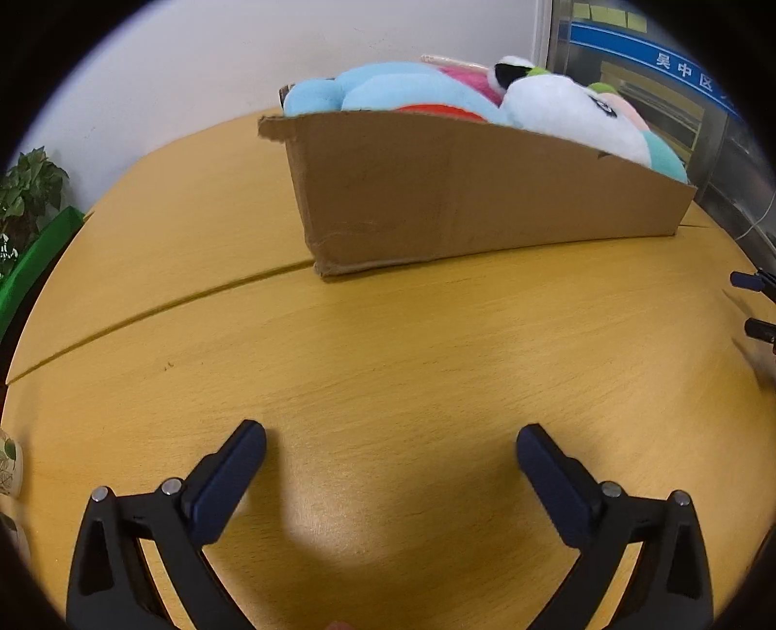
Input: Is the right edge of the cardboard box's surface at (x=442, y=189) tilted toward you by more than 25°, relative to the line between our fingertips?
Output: no
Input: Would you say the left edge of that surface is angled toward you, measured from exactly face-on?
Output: yes
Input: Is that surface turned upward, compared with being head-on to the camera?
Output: no
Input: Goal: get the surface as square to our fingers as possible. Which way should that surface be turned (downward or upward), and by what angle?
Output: turn it upward by 43°
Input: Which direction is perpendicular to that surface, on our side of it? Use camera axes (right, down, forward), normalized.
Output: (0.27, 0.78, -0.56)
